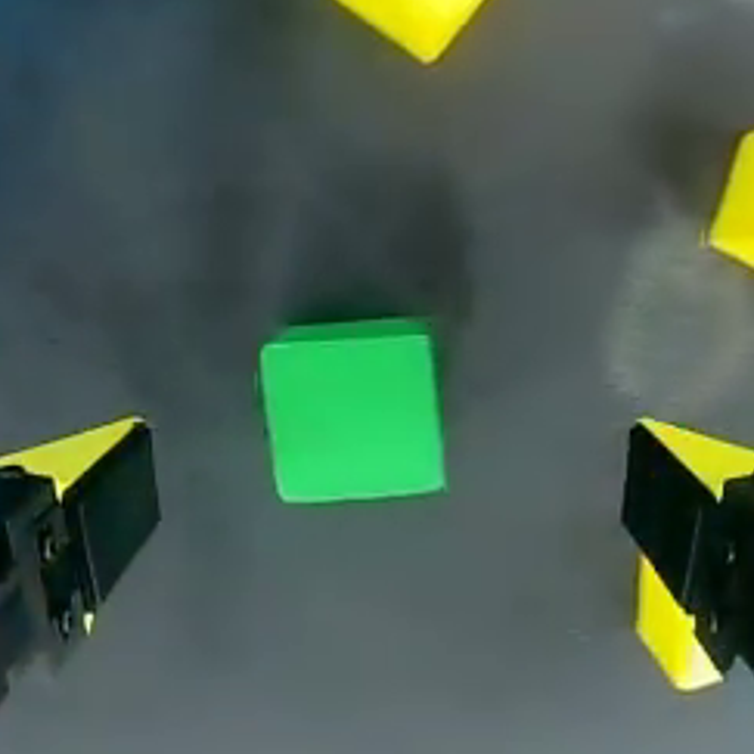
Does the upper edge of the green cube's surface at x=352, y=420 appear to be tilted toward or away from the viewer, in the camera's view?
Toward

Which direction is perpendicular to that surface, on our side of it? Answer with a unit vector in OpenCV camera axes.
x=0.02, y=0.20, z=-0.98

